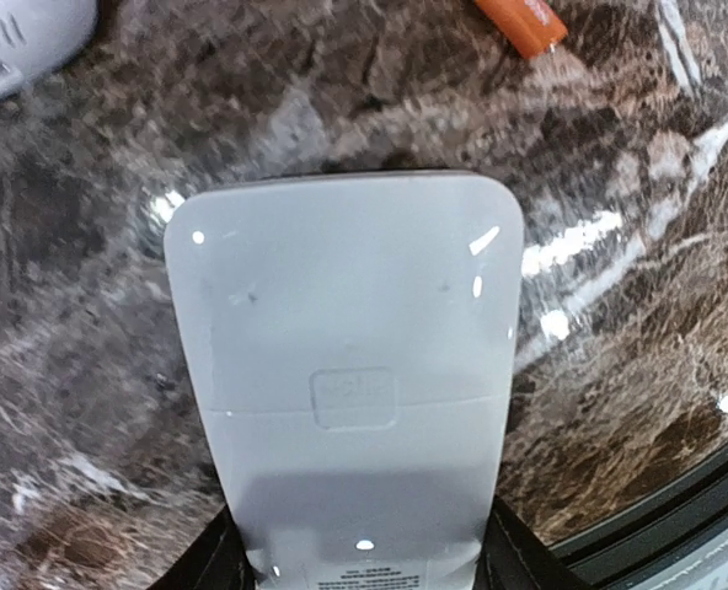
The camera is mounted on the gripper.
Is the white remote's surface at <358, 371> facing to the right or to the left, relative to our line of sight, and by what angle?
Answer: 1 degree right.
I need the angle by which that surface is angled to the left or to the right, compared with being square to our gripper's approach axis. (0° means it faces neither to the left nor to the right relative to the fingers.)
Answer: 1 degree right.
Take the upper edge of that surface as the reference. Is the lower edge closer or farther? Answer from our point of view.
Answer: Farther.
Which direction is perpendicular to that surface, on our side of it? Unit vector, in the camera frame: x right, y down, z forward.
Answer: x=0.03, y=0.28, z=-0.96
